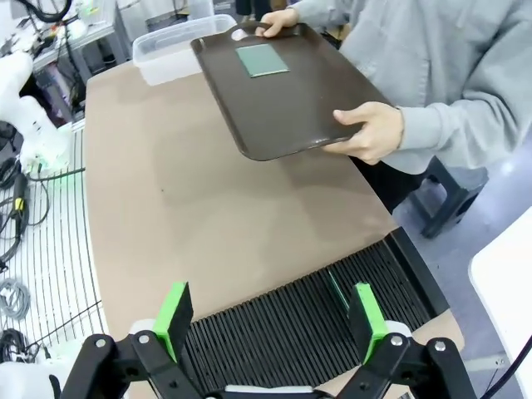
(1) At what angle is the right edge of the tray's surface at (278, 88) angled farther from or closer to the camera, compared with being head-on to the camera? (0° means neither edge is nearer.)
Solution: farther from the camera by 3°
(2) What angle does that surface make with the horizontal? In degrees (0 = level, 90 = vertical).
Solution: 2°
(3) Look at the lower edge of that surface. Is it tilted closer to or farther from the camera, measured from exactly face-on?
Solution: closer to the camera
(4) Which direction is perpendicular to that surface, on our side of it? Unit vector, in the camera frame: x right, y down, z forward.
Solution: [0.00, -0.52, -0.85]
